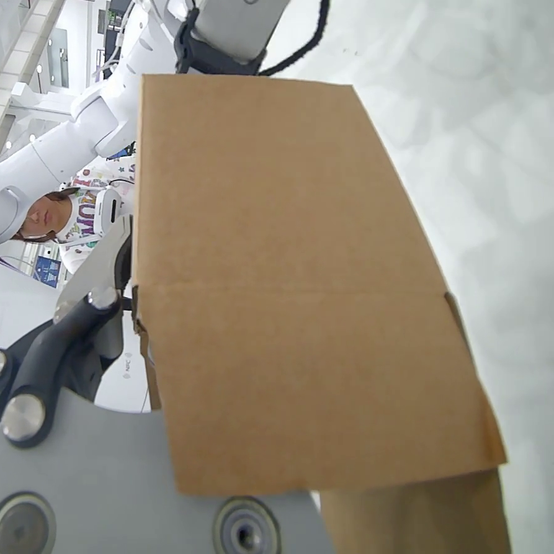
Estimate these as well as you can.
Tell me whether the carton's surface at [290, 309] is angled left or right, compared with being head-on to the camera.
right
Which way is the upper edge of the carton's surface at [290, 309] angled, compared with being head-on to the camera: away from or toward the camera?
away from the camera
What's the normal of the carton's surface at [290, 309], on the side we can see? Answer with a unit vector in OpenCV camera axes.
[0.40, -0.34, -0.85]
